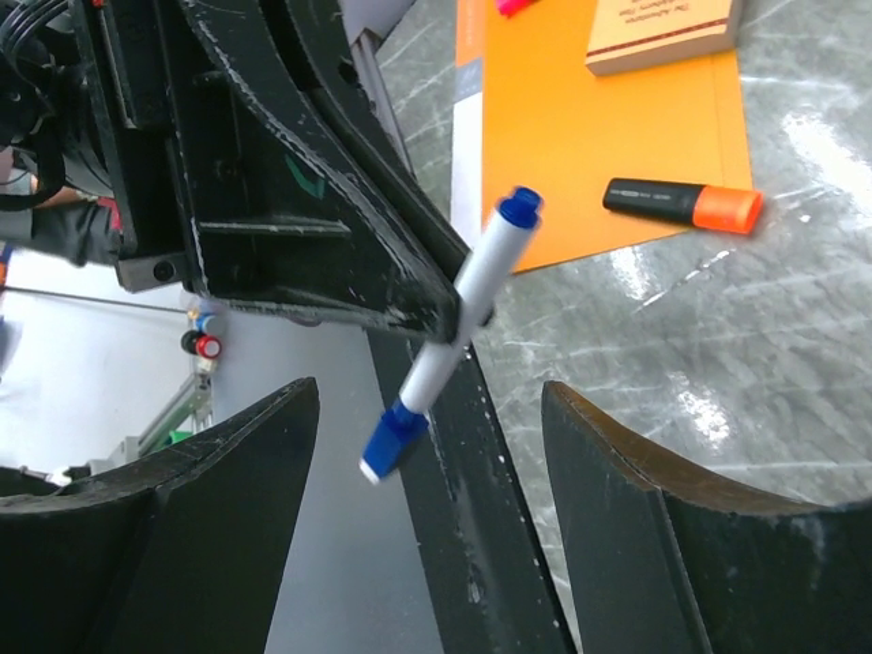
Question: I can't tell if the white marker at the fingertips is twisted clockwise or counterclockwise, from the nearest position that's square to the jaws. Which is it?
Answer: CW

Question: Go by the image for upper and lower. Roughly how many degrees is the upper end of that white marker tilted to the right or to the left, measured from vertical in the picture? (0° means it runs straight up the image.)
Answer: 30° right

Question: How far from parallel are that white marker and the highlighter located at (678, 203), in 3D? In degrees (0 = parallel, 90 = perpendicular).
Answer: 61°

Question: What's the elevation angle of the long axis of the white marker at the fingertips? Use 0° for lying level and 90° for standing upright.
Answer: 17°

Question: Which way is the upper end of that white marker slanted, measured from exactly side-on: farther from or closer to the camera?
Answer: Closer

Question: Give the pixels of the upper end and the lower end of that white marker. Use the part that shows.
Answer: (534, 192) and (370, 481)

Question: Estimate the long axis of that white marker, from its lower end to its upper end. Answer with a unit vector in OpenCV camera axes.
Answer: [0.37, -0.69, -0.63]

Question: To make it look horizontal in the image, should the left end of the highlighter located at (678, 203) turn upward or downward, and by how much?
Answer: Turn it 8° down

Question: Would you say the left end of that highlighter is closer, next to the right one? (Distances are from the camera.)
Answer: No

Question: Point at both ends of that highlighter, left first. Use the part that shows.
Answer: (604, 193) and (759, 215)

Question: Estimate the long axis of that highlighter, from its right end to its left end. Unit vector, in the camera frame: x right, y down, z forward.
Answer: [-0.60, -0.30, 0.74]

